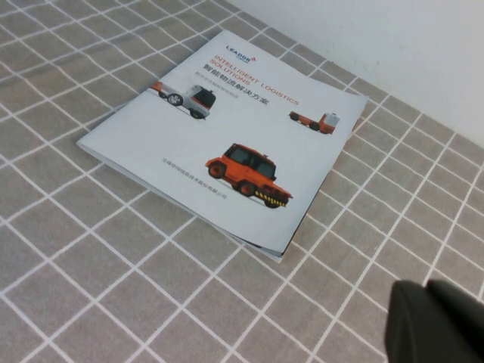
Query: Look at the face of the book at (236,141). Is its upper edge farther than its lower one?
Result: Yes
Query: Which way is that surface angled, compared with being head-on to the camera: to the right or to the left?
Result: Right
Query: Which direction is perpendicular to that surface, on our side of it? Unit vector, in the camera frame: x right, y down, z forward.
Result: (0.25, -0.65, -0.72)
